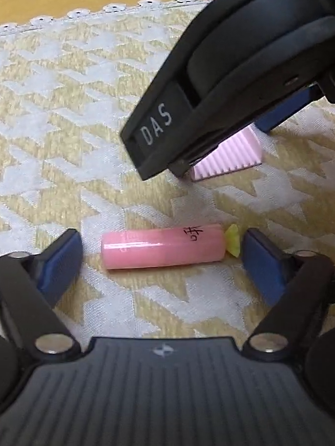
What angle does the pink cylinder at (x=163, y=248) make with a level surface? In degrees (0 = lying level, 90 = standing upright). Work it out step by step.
Ends: right (x=225, y=242); left (x=101, y=252)
Axis, left to right (right, down, forward): (1.00, -0.08, 0.03)
Up: (0.01, -0.51, -0.86)
Result: 1 degree
